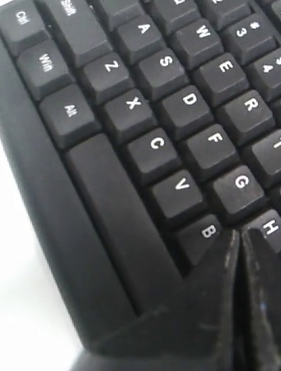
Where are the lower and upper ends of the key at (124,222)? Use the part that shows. (164,302) and (82,141)
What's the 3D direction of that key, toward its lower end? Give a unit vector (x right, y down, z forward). x=0.43, y=0.83, z=-0.35
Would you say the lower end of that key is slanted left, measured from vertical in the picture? no
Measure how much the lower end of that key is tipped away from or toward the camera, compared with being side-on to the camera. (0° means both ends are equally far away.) toward by 18 degrees
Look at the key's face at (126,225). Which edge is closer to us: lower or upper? lower
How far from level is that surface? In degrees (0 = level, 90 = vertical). 3 degrees
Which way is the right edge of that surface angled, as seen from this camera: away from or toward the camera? toward
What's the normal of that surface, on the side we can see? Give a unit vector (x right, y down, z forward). x=-0.30, y=-0.23, z=-0.92
